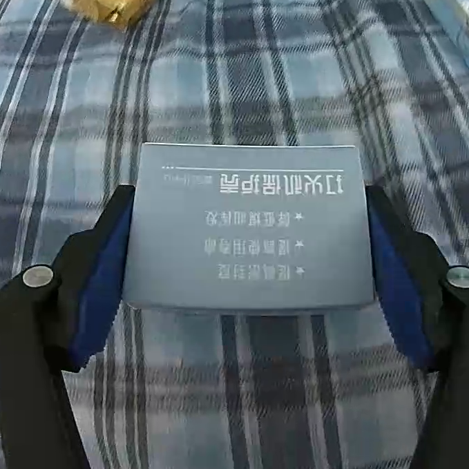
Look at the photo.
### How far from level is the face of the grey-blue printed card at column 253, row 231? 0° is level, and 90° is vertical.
3°

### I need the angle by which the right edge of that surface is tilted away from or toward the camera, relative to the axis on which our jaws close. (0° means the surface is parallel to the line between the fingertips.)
0°

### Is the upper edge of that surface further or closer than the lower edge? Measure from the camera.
Further

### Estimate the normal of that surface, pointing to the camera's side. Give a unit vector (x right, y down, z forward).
x=-0.02, y=-0.26, z=-0.97

